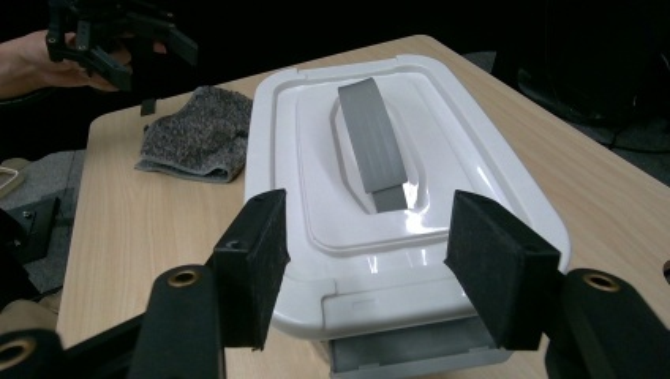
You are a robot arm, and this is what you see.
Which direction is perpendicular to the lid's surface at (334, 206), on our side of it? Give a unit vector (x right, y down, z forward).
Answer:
[-0.04, -0.69, -0.72]
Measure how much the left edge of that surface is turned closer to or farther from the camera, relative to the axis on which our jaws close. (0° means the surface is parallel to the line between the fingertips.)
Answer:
3° farther
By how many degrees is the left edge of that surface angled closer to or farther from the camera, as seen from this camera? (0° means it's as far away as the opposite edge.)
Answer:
3° farther
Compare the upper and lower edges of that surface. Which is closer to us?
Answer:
lower
